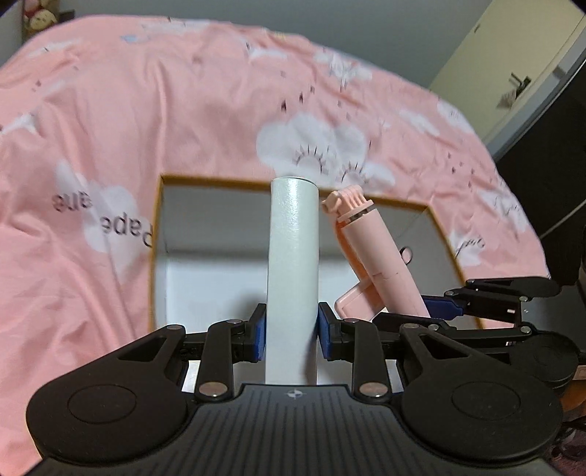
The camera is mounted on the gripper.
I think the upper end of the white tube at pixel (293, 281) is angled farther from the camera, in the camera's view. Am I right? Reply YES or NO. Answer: YES
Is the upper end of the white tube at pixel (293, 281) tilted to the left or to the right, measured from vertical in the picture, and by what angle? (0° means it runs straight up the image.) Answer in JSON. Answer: {"direction": "right", "degrees": 1}
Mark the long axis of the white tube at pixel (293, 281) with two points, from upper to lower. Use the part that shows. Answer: (296, 178) and (291, 384)
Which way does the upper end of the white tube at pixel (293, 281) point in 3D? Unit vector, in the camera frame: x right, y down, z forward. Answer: x=0.03, y=-0.95, z=0.30
